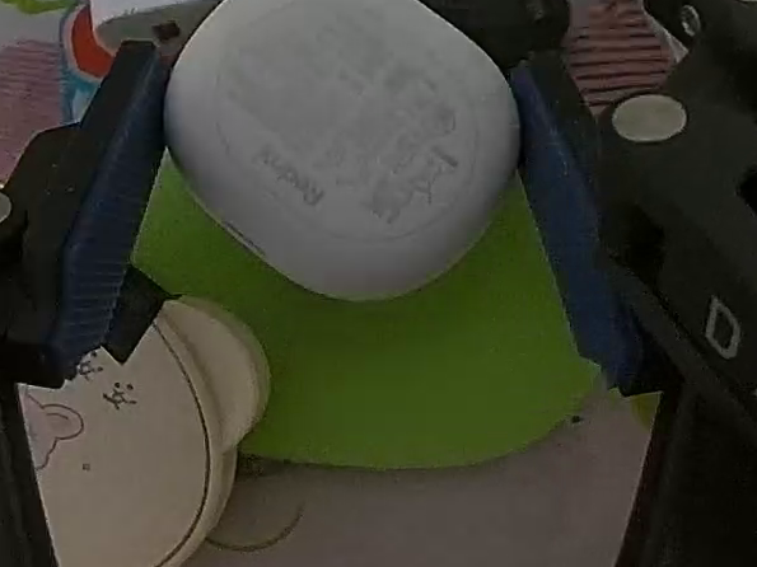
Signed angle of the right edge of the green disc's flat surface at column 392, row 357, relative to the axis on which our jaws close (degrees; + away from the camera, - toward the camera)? -1
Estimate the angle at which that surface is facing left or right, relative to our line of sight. 4 deg right
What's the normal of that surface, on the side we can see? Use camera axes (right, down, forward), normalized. [0.05, 0.01, -1.00]
